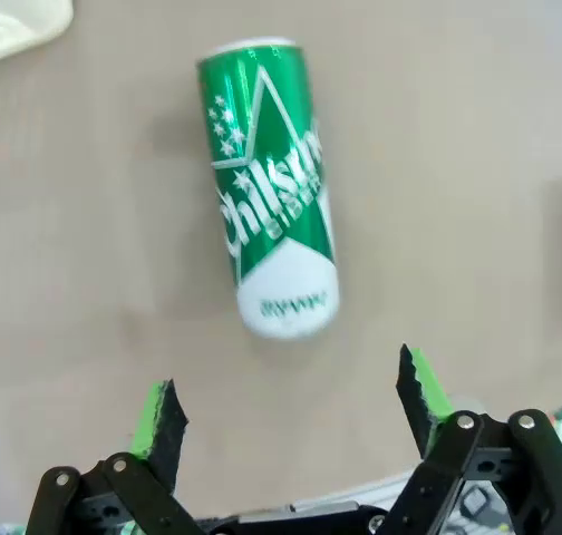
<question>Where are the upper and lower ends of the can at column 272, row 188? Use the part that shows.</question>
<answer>column 248, row 40 and column 293, row 337</answer>
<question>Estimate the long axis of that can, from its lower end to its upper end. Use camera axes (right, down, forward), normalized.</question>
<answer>(-0.14, -0.95, -0.29)</answer>
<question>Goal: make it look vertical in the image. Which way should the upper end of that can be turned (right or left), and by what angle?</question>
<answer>Turn it 9° right</answer>
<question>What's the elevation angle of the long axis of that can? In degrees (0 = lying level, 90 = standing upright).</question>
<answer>1°</answer>
